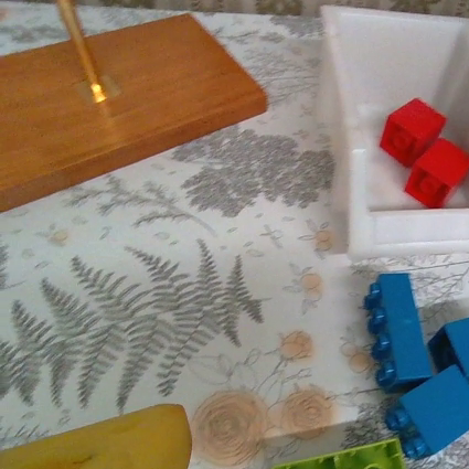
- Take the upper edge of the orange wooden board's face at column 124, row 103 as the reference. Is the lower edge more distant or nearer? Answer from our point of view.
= nearer
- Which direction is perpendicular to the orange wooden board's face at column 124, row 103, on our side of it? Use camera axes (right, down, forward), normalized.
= x=-0.04, y=-0.55, z=-0.83
